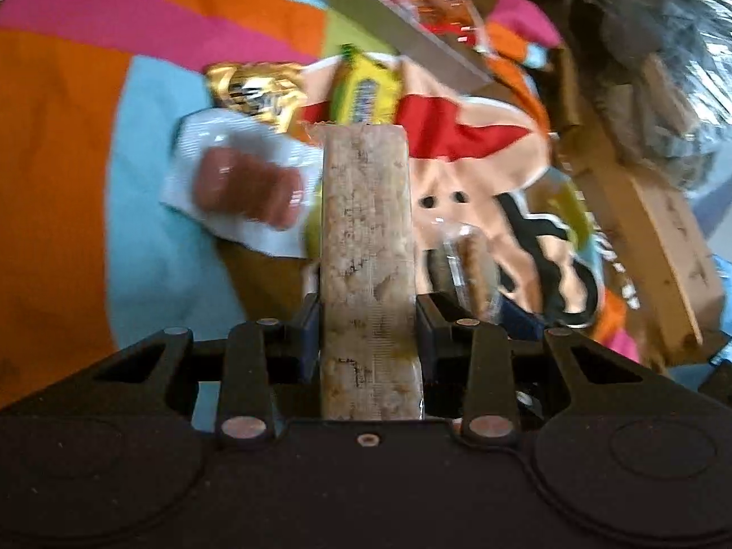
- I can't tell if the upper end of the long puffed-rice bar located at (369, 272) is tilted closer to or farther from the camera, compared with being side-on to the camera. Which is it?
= farther
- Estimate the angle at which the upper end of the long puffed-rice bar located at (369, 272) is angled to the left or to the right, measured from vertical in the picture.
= left by 1 degree
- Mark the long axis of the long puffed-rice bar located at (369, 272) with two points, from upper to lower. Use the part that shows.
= (368, 123) and (371, 421)
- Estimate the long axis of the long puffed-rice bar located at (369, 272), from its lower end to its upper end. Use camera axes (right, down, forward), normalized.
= x=-0.01, y=-0.96, z=0.26
